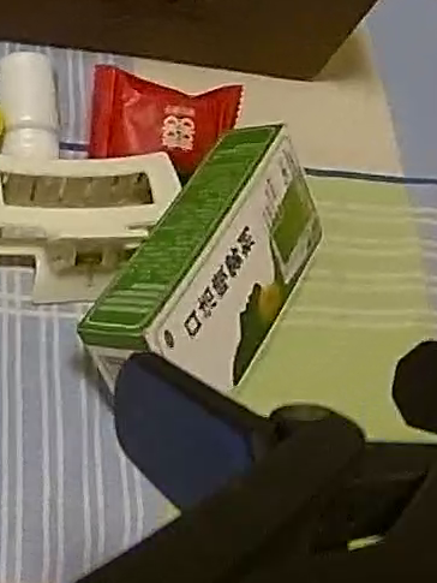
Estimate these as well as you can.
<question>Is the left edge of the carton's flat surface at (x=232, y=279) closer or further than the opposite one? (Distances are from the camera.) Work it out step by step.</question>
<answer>Normal (right, down, forward): x=0.82, y=0.04, z=-0.57
Result: Closer.</answer>
